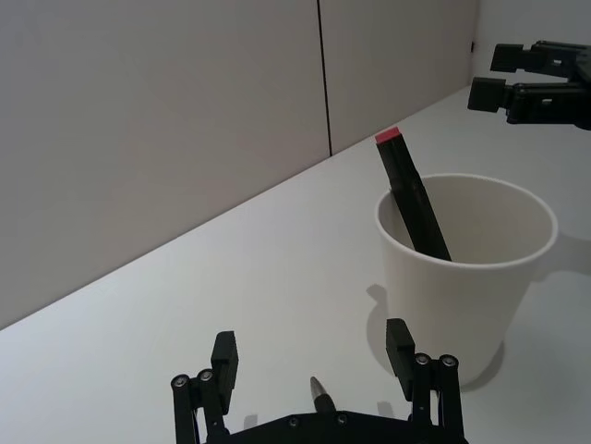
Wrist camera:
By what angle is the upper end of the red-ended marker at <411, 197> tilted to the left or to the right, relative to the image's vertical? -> 22 deg to the left
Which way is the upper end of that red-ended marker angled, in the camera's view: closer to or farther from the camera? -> Closer to the camera
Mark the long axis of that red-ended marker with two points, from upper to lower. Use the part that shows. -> <384, 131> and <437, 264>
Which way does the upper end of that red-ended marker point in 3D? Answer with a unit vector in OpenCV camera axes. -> x=-0.40, y=-0.91, z=-0.13
